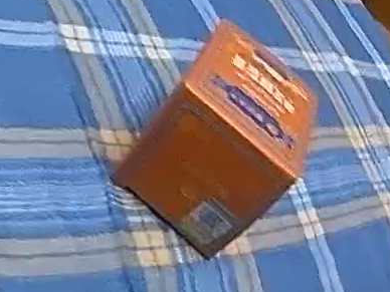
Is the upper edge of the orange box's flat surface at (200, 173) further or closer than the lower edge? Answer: closer
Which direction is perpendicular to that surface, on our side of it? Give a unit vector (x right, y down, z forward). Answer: (-0.27, 0.53, -0.81)
